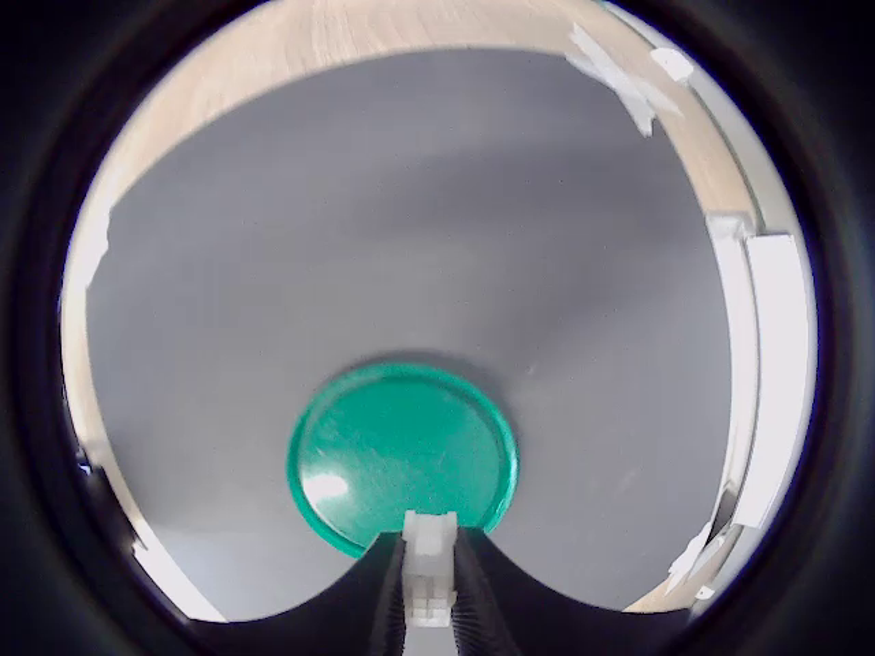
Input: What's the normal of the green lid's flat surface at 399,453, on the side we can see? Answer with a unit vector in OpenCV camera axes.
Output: (0.12, 0.00, -0.99)
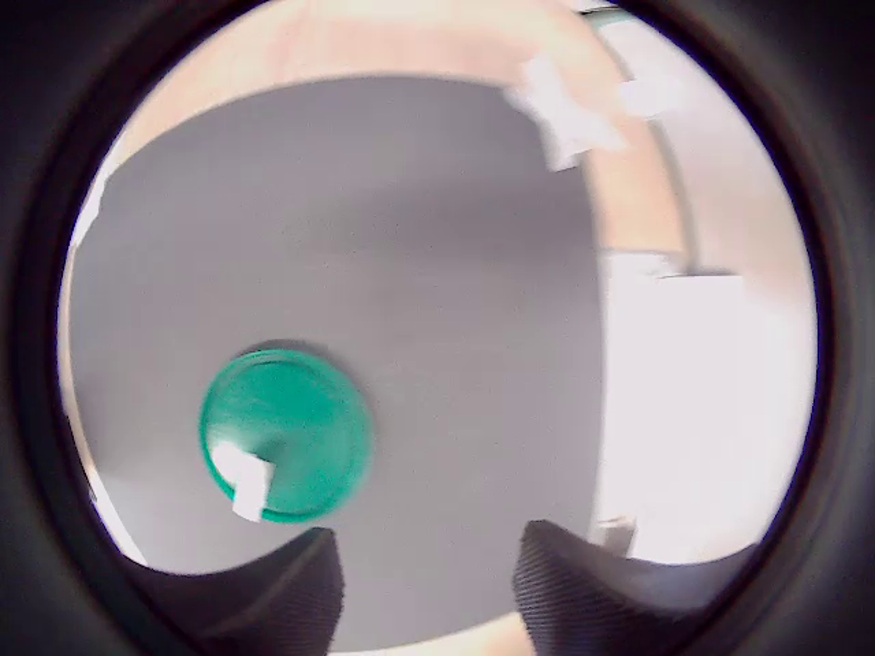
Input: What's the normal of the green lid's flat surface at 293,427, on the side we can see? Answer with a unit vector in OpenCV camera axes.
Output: (0.37, 0.02, -0.93)
